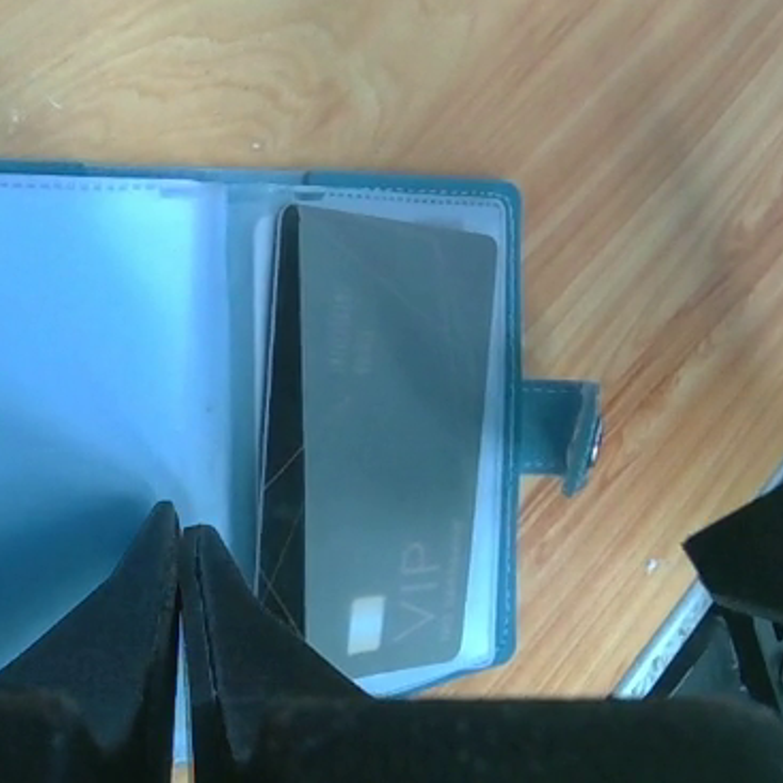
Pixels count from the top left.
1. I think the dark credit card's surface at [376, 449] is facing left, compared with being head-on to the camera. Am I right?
no
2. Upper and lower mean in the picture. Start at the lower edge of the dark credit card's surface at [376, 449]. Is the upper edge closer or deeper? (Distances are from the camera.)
closer
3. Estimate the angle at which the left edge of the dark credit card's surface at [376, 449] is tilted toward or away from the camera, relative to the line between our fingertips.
35° toward
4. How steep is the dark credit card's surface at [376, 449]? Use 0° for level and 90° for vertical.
2°
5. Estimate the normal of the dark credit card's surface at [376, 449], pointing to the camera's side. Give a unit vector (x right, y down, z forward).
x=0.72, y=0.09, z=-0.69
